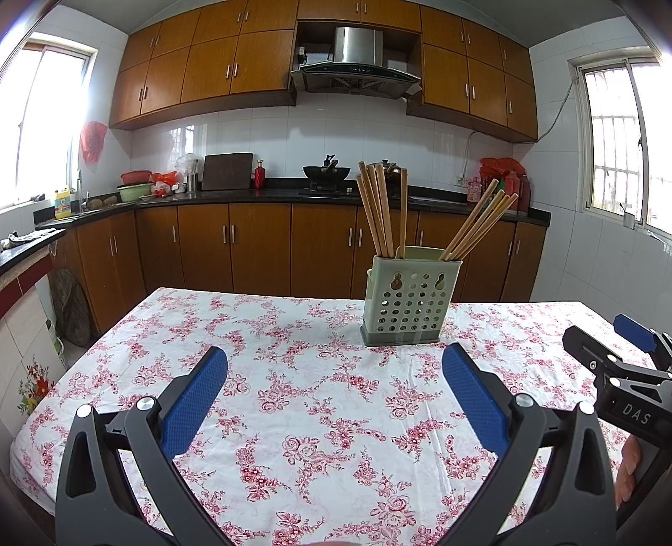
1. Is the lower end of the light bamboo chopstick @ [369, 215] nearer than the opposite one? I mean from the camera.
no
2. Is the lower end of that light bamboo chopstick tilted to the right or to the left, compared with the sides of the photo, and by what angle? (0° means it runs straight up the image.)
right by 15°
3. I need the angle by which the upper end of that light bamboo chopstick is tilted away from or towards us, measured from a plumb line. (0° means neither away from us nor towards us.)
towards by 21°
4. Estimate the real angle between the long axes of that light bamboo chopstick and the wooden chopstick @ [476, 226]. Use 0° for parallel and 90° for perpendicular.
43°
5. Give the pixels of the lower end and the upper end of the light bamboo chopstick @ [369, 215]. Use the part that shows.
[379, 256] and [358, 174]
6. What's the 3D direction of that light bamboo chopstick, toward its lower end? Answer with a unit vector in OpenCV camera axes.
x=0.29, y=0.74, z=0.60
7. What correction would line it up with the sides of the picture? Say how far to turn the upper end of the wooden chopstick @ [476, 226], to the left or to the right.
turn it left by 38°
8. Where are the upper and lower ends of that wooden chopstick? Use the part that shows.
[503, 190] and [448, 261]
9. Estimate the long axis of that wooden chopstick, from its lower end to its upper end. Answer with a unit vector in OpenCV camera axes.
x=0.44, y=-0.70, z=-0.56
